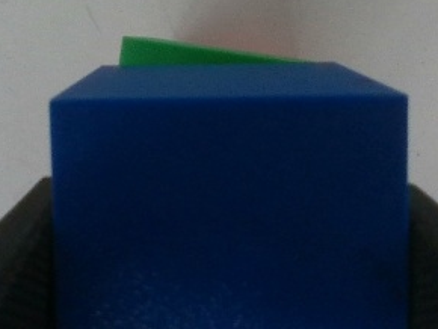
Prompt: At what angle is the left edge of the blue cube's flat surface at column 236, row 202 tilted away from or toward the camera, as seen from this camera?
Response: Toward by 5°.

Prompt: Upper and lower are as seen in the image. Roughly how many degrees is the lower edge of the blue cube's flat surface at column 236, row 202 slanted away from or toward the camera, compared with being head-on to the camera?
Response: Away by 13°.

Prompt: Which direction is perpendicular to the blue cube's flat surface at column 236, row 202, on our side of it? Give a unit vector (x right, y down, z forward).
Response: (0.06, 0.17, -0.98)

